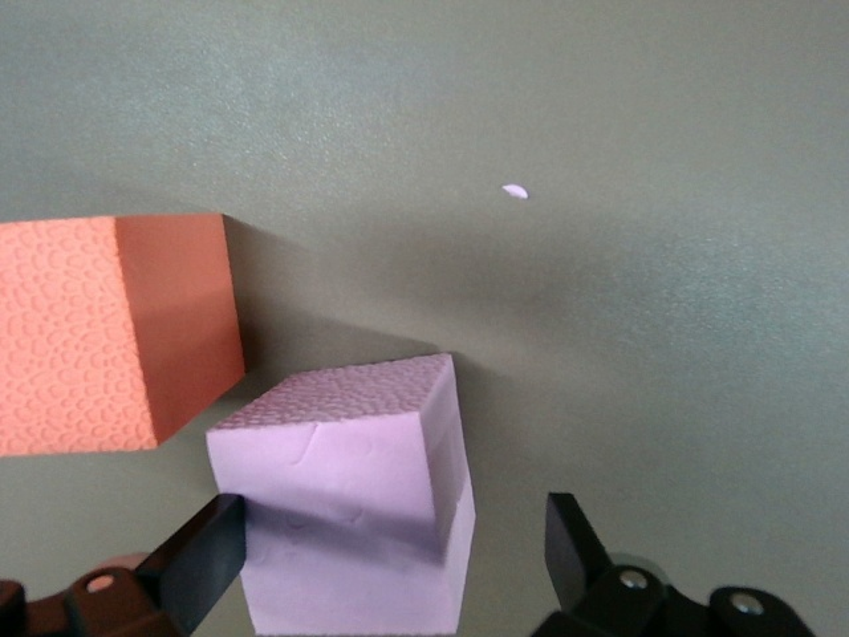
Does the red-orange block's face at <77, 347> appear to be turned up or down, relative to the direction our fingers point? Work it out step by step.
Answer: Normal (right, down, forward): [-0.03, 0.22, -0.98]
Fingers: [0.01, -0.08, 1.00]
Result: Down
